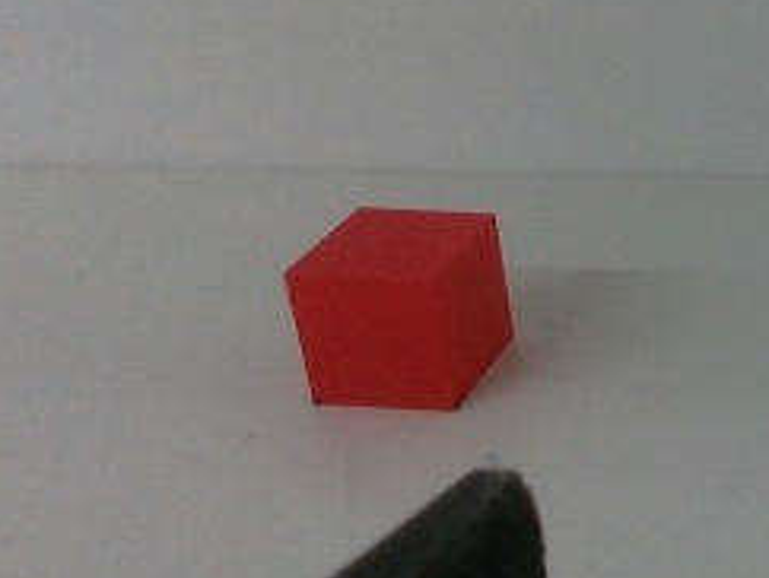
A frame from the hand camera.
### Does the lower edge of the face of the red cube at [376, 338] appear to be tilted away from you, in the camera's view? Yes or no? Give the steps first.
Normal (right, down, forward): x=-0.48, y=0.40, z=-0.78
Result: Yes.

